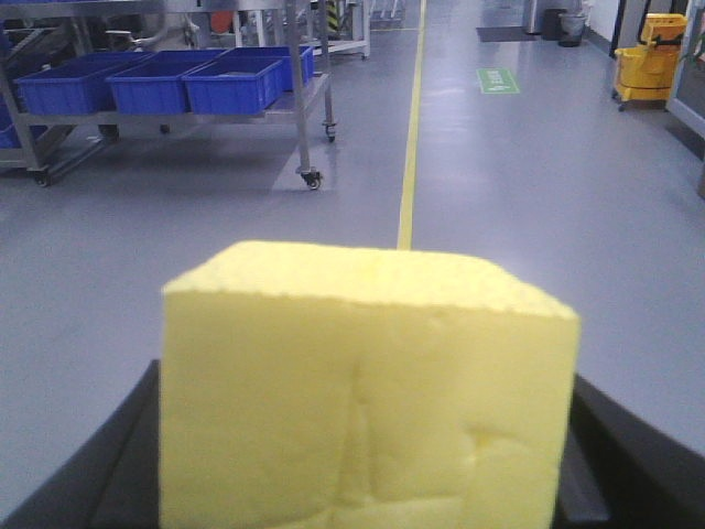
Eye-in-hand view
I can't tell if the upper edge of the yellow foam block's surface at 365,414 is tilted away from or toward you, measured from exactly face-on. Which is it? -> toward me
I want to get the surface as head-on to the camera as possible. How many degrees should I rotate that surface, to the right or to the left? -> turn it to the left by 5 degrees
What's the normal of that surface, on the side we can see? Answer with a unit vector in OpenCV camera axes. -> x=0.05, y=0.16, z=-0.99
